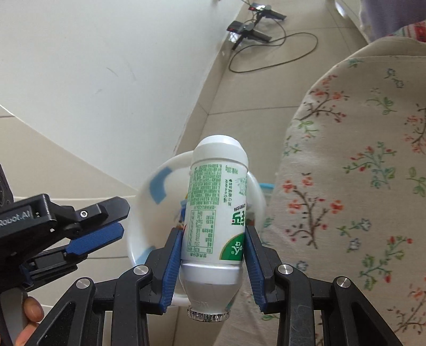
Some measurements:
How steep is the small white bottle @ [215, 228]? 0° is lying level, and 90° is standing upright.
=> 4°
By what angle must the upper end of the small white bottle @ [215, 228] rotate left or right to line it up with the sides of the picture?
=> turn it 5° left
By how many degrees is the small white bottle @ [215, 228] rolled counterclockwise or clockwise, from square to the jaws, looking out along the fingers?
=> 6° clockwise
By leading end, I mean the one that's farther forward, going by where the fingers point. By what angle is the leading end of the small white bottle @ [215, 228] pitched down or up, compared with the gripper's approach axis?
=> 57° up
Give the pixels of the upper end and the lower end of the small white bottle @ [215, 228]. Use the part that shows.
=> [223, 135] and [206, 321]
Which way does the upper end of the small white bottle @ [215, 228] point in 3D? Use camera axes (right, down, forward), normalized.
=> [0.09, -0.94, 0.34]
